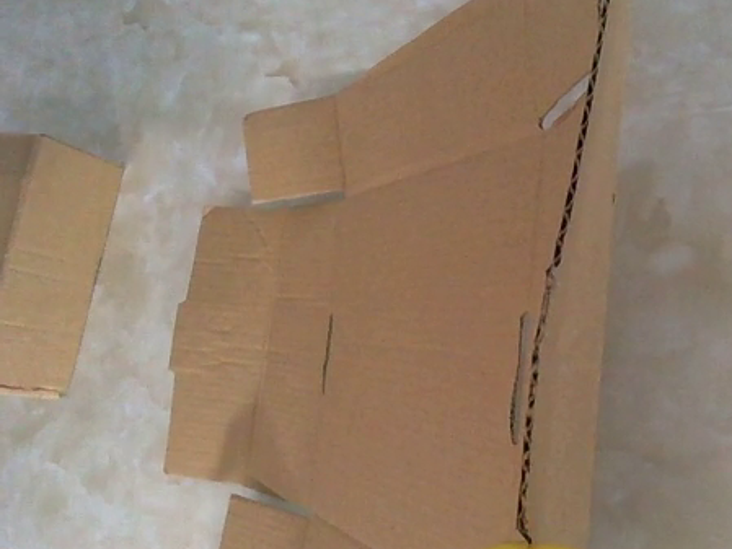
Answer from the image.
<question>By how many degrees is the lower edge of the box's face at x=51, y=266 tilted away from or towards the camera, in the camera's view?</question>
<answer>Away by 5°</answer>
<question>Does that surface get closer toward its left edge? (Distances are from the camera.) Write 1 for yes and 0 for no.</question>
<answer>1</answer>
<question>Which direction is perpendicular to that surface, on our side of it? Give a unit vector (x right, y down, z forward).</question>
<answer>x=0.77, y=0.10, z=-0.63</answer>
